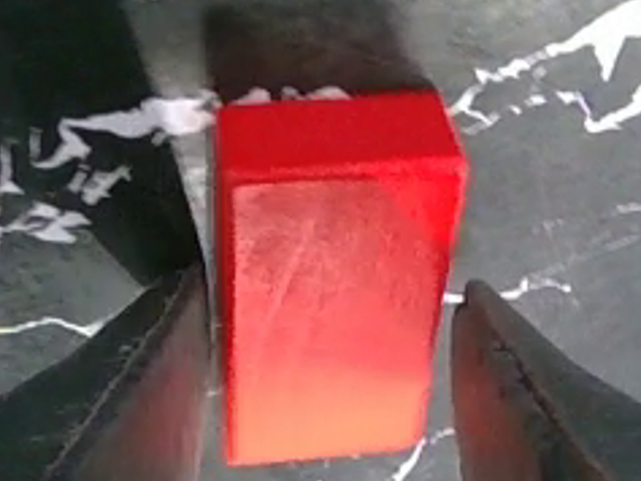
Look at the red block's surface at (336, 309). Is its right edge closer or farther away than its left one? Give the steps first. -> Normal (right, down, forward): (0.15, 0.68, -0.72)
Result: farther away
